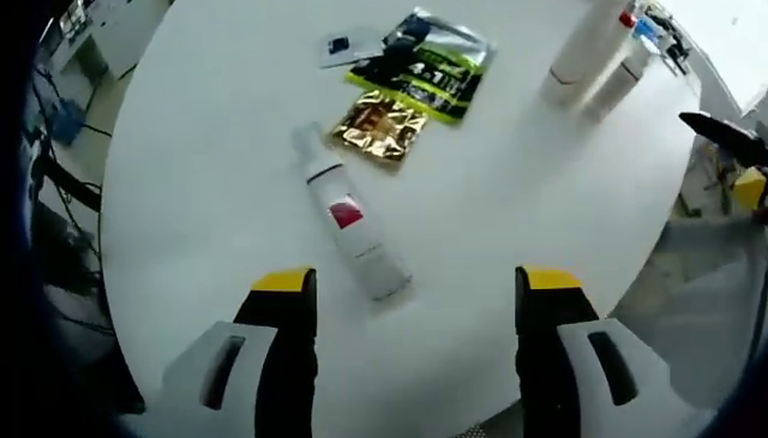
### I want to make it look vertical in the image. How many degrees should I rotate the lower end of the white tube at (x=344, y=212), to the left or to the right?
Turn it 29° left.

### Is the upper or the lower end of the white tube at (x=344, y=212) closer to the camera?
Lower.

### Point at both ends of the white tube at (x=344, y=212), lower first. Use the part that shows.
(x=392, y=294) and (x=302, y=127)

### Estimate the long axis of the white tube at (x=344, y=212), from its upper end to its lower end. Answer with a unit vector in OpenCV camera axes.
[0.51, 0.83, -0.22]

